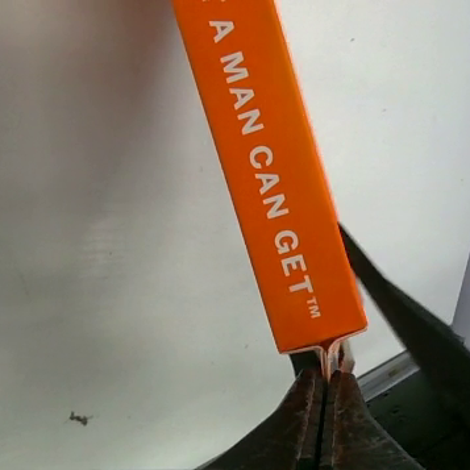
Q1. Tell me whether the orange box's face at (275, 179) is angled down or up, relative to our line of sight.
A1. Up.

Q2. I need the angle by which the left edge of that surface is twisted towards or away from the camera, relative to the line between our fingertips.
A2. 2° away.

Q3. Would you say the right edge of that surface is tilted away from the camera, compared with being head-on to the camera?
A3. No.

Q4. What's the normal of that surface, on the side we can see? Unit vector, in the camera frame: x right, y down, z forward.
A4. (-0.25, -0.07, -0.96)

